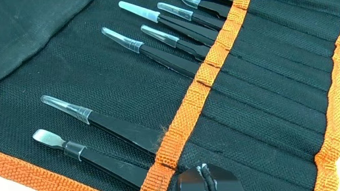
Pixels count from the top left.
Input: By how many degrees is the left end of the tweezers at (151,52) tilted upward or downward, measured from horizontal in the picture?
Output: 23° up.
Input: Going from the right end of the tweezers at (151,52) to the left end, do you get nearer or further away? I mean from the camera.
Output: Further away.
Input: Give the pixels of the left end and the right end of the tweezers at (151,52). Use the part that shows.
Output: (101,31) and (196,72)
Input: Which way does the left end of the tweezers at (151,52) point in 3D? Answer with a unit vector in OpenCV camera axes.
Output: (-0.88, -0.39, 0.27)
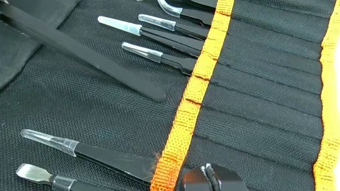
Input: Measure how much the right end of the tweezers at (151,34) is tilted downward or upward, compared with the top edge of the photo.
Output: 17° down.
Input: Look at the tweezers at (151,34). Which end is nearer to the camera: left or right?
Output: Right.
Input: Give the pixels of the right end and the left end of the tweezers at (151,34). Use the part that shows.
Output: (202,49) and (97,18)
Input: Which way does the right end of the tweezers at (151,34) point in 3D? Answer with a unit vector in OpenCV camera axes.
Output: (0.94, 0.29, -0.19)
